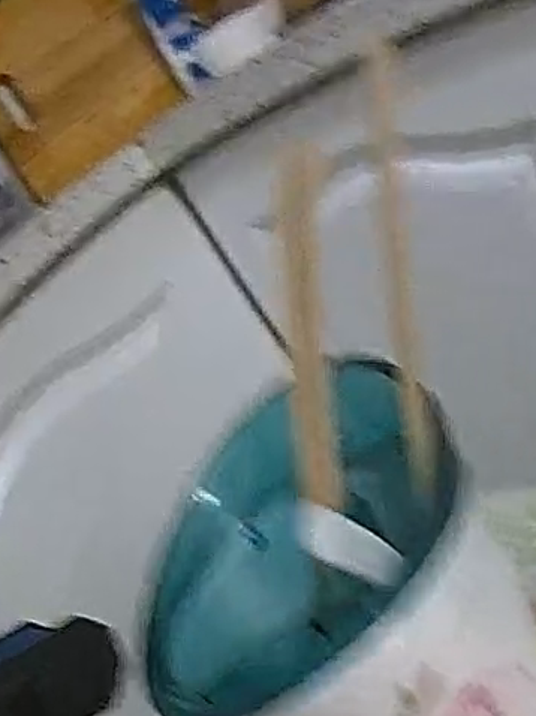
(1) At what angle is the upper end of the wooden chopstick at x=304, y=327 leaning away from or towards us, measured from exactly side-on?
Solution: 2 degrees away from us
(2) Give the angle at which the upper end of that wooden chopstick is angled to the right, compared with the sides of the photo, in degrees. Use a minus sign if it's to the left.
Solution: -5
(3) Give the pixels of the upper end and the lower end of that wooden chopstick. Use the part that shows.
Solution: x=292, y=143 and x=326, y=512
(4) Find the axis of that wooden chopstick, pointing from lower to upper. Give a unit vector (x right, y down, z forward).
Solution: x=-0.15, y=-0.99, z=0.01
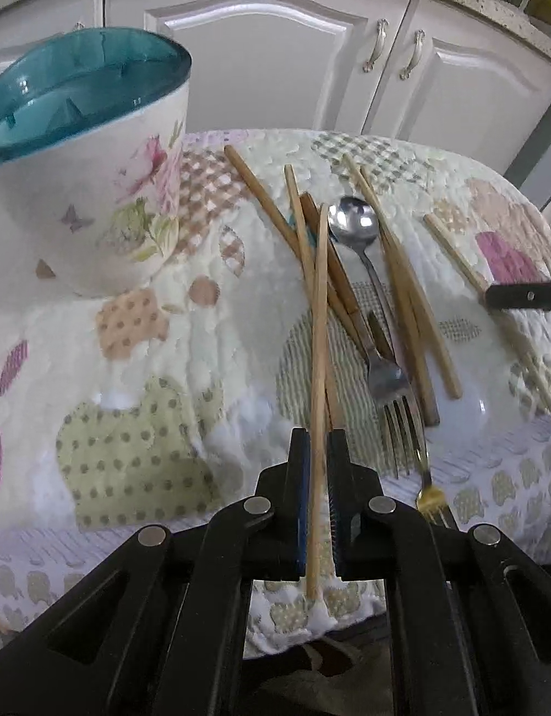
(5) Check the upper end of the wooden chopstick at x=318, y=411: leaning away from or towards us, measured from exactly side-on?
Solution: away from us
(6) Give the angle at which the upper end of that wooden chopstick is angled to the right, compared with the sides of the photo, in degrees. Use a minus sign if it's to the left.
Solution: 1
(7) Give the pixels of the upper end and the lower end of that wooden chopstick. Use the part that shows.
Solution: x=321, y=222 and x=313, y=599
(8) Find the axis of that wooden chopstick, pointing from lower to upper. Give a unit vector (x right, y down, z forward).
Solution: x=0.07, y=-0.91, z=0.40
